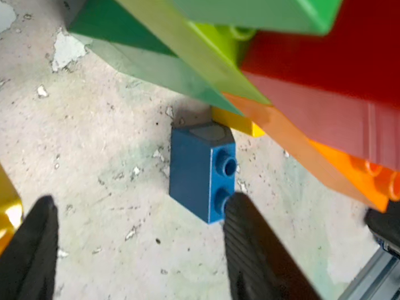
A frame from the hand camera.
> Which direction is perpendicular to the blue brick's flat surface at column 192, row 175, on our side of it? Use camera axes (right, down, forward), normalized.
[-0.73, 0.19, -0.66]
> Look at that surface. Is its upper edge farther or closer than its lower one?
Closer.
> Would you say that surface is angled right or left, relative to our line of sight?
Left.
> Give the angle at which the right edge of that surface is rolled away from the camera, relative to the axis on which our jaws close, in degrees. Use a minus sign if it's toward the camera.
-55
